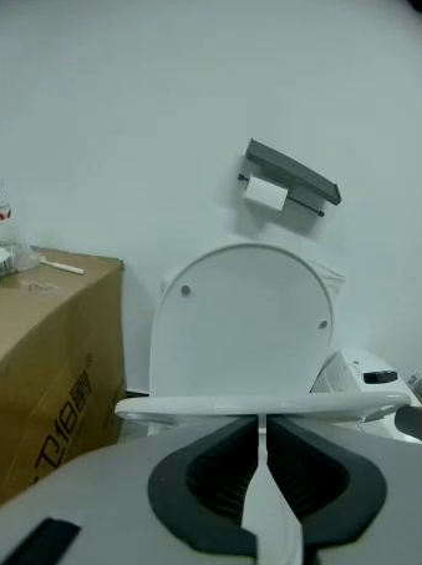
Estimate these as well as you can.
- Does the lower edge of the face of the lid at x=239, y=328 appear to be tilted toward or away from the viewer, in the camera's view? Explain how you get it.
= Normal (right, down, forward): x=0.00, y=0.18, z=-0.98
Result: Away
